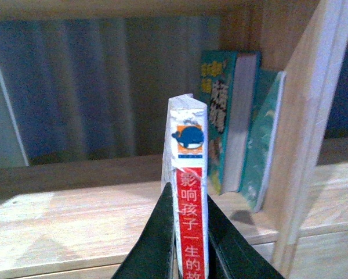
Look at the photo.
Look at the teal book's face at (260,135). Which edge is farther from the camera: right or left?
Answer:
left
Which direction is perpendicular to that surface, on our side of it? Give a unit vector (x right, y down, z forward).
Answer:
[-0.98, 0.07, -0.18]
